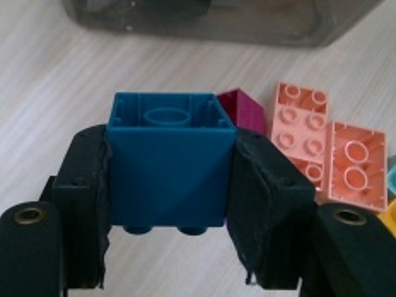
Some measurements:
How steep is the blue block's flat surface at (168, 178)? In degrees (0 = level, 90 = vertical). 36 degrees
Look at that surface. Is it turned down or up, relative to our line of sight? Down
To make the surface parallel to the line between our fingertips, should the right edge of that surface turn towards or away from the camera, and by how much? 0 degrees
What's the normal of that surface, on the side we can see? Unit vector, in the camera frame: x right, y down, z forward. x=0.15, y=0.29, z=-0.95
